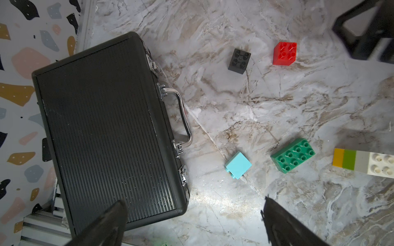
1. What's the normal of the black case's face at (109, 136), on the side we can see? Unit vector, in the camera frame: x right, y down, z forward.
(-0.05, -0.06, -1.00)
